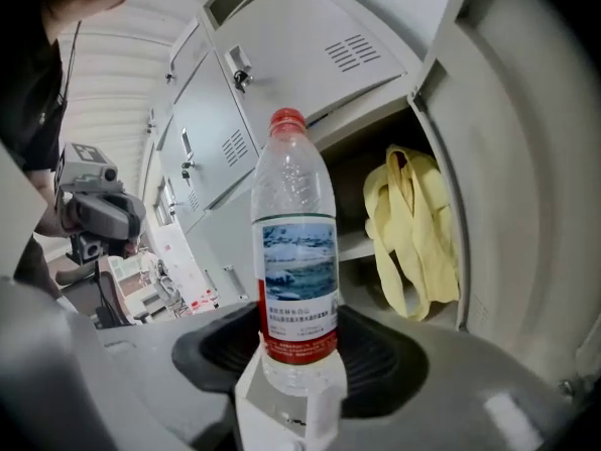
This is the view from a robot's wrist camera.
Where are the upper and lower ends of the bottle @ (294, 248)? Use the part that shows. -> (286, 108) and (302, 395)
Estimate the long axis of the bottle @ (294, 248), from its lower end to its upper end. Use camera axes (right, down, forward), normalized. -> x=-0.06, y=-0.98, z=0.20
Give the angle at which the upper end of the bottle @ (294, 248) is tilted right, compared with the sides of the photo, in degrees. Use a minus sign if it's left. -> -3
